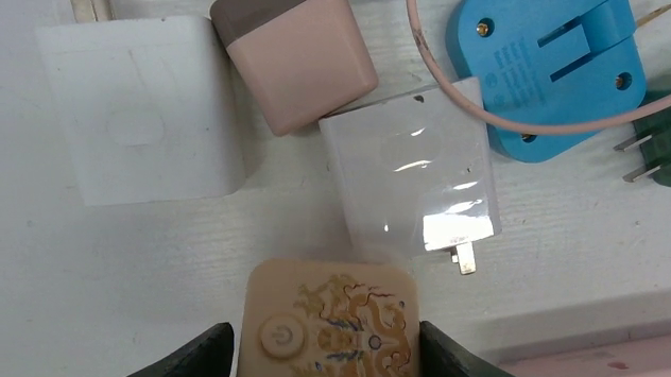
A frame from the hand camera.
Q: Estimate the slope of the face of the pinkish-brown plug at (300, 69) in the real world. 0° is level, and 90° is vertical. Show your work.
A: Normal (right, down, forward): (0.01, 0.18, -0.98)
Up: (0.00, 0.19, -0.98)
Result: 1°
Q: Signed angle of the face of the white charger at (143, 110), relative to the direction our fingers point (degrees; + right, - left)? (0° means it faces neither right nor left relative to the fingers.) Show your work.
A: Normal (right, down, forward): (0.02, 0.18, -0.98)
Fingers: (0.01, -0.62, 0.78)
Result: 2
